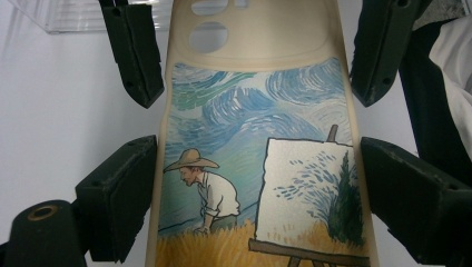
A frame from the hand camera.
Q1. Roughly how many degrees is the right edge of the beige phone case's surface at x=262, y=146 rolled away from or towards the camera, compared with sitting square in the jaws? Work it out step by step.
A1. Normal (right, down, forward): [0.02, -0.32, -0.95]
Line between the fingertips: [1.00, 0.00, 0.00]
Result: Away by 1 degree

